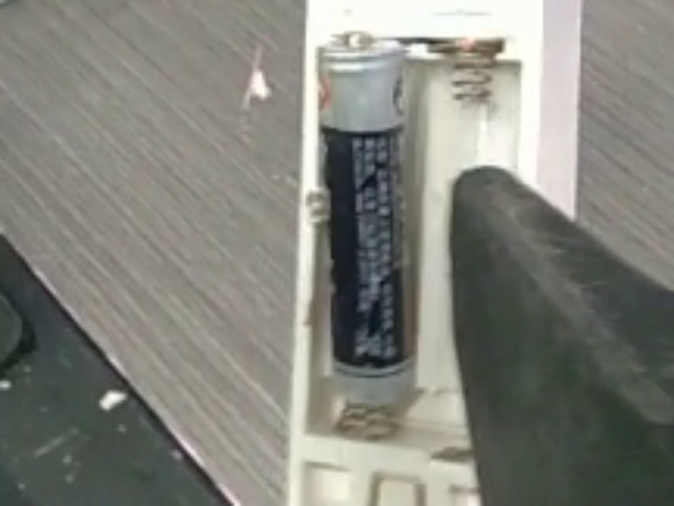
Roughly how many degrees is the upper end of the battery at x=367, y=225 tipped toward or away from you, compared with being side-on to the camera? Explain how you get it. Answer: Ends: upper x=356, y=35; lower x=377, y=423
Axis, lower to upper (right, down, forward): (-0.05, -0.99, -0.14)
Result: 7 deg toward.
